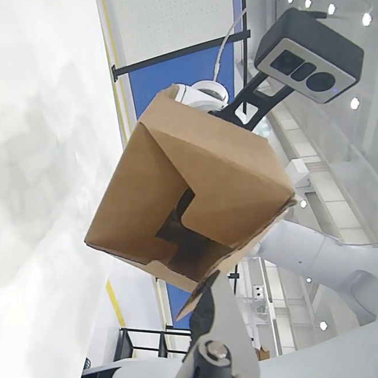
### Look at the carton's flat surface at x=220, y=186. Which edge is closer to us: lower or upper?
upper

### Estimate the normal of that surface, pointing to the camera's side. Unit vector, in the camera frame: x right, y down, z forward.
(0.01, 0.43, -0.90)

